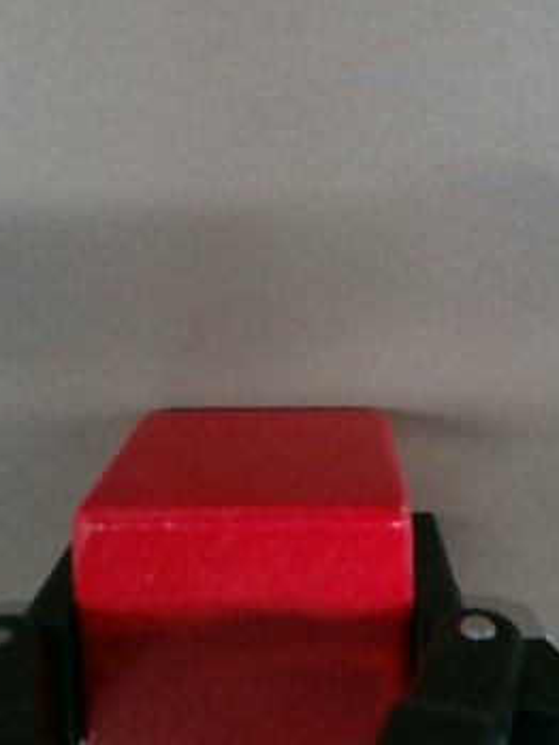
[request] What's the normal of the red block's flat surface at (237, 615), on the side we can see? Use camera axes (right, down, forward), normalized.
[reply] [-0.05, 0.23, -0.97]
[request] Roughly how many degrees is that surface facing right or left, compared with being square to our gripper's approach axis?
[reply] 0°.
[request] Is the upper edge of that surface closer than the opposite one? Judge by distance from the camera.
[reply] Yes.
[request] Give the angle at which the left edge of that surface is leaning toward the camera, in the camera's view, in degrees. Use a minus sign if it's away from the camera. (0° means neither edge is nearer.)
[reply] -6
